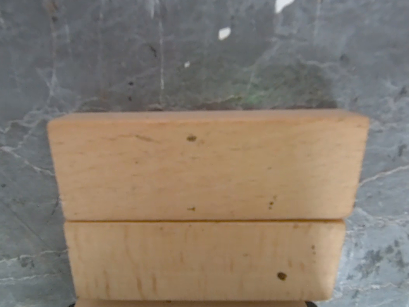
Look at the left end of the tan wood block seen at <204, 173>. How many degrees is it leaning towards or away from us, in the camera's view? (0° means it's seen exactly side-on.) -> 2° towards
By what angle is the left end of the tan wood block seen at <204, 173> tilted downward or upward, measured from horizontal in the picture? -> 1° down
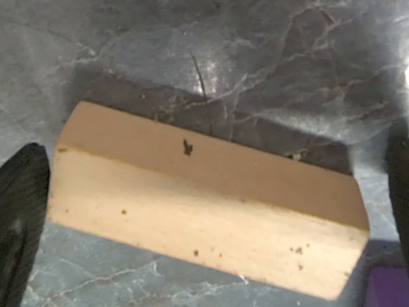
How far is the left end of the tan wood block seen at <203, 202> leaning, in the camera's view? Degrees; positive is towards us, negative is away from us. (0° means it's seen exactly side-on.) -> 8
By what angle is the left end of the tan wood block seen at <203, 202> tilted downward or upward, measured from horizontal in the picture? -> 18° up
